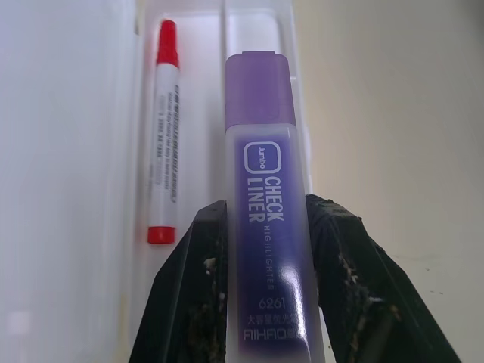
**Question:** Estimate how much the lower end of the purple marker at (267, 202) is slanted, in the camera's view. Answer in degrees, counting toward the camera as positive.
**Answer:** 25

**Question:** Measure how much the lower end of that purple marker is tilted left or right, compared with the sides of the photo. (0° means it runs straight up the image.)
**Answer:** right by 3°

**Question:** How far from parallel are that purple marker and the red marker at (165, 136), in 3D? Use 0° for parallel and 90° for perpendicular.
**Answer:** 11°

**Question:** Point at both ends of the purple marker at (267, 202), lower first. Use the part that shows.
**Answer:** (275, 362) and (259, 51)

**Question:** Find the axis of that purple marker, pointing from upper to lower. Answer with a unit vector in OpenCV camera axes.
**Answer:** (0.02, 0.92, -0.40)

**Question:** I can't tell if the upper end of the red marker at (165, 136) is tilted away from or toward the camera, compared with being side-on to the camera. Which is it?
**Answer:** away from the camera

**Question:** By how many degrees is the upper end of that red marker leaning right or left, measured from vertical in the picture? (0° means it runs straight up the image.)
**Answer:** right by 1°

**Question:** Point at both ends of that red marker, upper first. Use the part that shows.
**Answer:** (168, 20) and (163, 243)

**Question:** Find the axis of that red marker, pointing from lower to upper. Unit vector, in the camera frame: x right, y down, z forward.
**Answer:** (-0.04, -0.97, 0.22)

